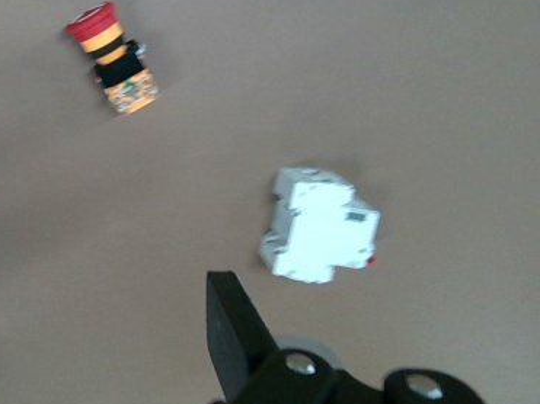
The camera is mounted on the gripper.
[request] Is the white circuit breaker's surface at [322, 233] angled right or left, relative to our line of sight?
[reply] right
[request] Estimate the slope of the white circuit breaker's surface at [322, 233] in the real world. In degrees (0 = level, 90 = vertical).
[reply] 1°
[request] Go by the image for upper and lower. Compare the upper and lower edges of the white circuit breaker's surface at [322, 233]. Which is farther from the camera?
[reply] lower
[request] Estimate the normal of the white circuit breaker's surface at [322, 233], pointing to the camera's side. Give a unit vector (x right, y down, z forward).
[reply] (0.31, 0.34, -0.89)
